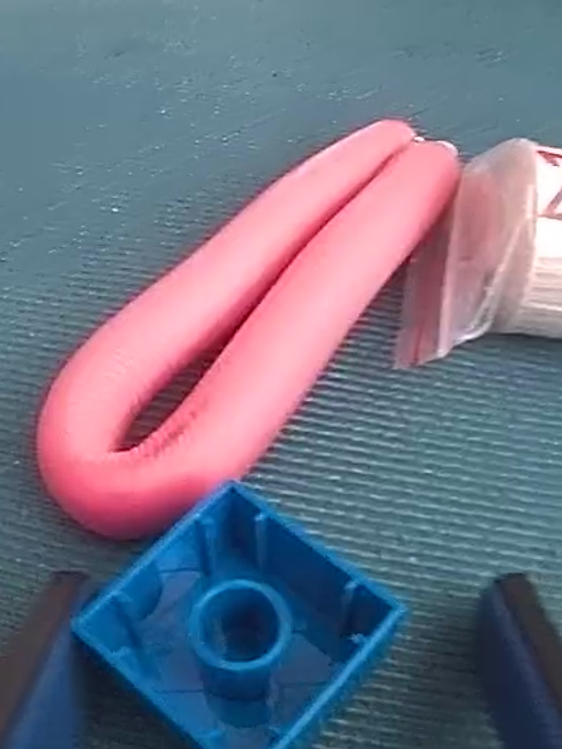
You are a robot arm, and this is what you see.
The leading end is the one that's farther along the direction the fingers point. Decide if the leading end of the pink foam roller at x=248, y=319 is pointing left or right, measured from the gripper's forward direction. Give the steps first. Ends: upper x=436, y=131; lower x=64, y=510
Axis, lower to upper (right, down, forward): x=0.61, y=-0.67, z=0.43
Fingers: x=0.00, y=-0.25, z=0.97
Result: Right
